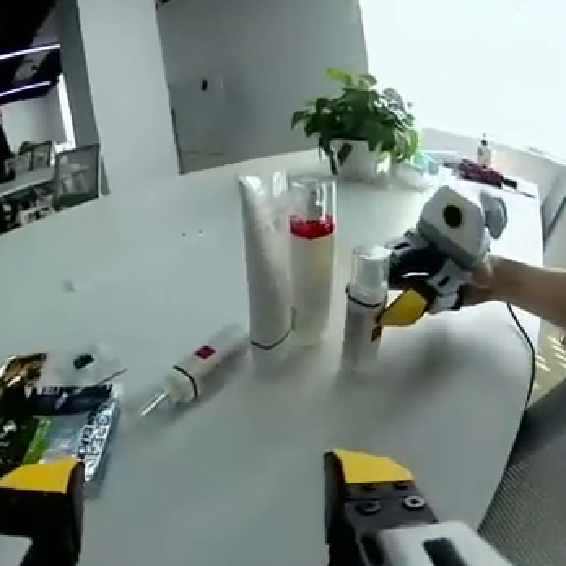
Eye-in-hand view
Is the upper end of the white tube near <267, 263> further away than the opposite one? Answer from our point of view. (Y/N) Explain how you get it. Ends: upper <259, 174>; lower <271, 353>
Axis, lower to upper (right, down, forward): (-0.02, -0.87, -0.49)
Result: N
